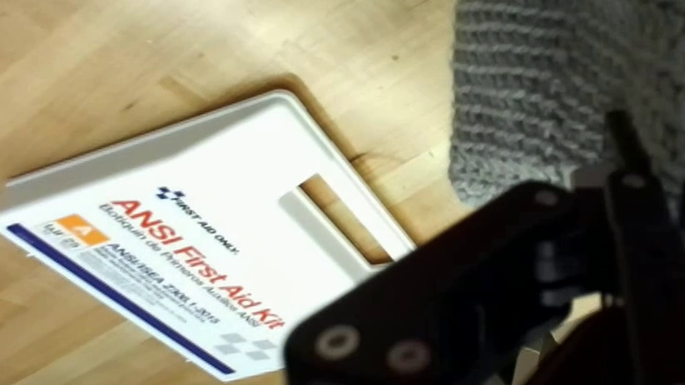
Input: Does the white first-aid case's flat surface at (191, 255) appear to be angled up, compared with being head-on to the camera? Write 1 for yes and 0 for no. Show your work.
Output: Normal (right, down, forward): (-0.13, 0.73, -0.67)
Result: 0
